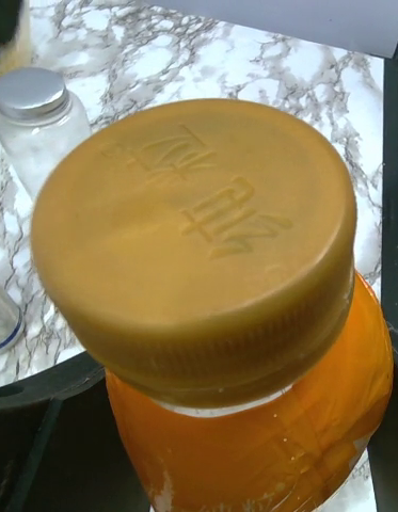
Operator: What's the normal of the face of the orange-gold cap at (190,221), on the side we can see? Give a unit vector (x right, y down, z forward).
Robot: (-0.16, -0.52, -0.84)
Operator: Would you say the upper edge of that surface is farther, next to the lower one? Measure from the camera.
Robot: Yes.
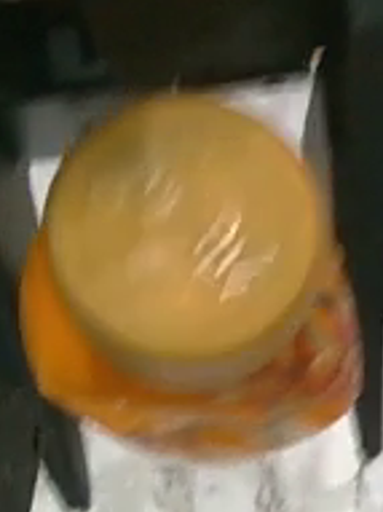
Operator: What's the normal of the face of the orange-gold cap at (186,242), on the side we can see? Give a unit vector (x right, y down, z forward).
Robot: (-0.07, -0.22, -0.97)
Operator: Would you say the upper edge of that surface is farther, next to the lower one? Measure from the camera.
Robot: Yes.
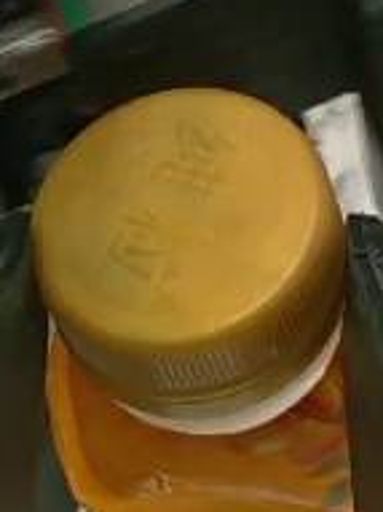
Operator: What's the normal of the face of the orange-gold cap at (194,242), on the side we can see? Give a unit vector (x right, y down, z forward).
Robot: (-0.17, -0.41, -0.89)
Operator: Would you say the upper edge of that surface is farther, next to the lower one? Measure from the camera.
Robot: Yes.
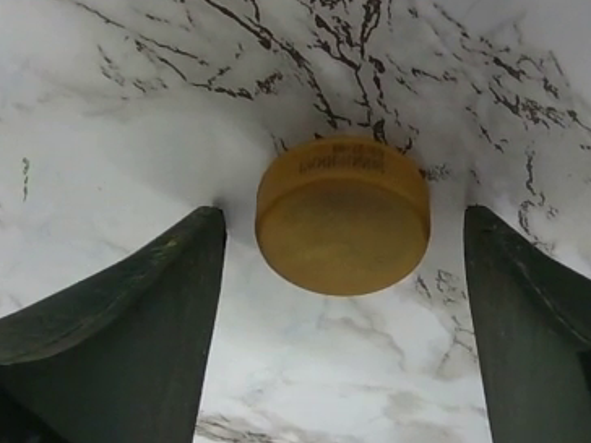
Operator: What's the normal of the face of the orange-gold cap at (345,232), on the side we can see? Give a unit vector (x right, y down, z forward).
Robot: (-0.08, 0.65, -0.75)
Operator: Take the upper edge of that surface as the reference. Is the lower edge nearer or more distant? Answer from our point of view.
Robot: More distant.
